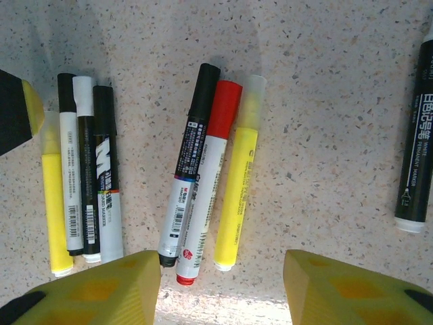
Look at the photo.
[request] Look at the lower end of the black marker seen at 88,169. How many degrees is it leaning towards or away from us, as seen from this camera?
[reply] Towards by 1 deg
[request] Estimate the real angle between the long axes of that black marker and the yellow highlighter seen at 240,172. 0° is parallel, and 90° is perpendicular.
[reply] 13 deg
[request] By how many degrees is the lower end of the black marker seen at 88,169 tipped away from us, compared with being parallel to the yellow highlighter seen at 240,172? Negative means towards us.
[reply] -7
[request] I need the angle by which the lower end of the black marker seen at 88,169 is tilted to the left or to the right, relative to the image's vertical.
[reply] Right by 3 deg
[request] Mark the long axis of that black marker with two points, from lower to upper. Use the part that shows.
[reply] 93,262 and 83,76
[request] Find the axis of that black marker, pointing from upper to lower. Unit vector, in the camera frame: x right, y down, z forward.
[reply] (0.06, 1.00, -0.02)
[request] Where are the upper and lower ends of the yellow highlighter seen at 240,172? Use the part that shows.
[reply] 256,75 and 223,271
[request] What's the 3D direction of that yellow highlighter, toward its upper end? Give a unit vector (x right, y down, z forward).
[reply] (0.16, -0.99, -0.01)
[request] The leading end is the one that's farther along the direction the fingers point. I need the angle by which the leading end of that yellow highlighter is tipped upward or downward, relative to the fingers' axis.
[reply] Up by 65 deg
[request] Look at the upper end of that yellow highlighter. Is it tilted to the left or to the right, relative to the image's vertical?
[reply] Right
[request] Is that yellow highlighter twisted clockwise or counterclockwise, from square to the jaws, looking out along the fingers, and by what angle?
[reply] CW by 11 deg
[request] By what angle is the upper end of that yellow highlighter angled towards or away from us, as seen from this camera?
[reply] Towards by 2 deg
